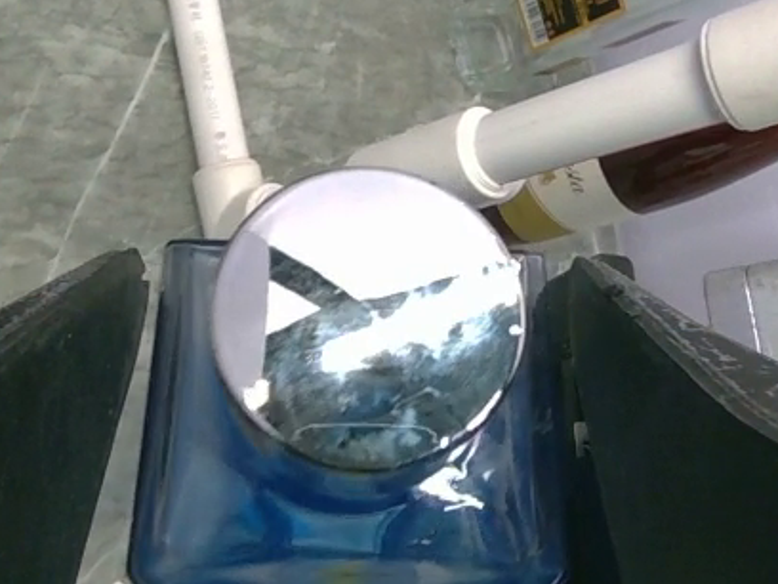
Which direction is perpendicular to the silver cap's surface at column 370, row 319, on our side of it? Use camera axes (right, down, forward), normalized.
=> x=0.15, y=-0.05, z=-0.99
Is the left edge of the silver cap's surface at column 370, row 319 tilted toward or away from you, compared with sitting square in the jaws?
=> toward
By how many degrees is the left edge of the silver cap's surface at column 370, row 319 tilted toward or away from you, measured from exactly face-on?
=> 7 degrees toward
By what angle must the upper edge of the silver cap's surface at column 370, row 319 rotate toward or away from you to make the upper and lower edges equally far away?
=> turn it 1 degree toward me
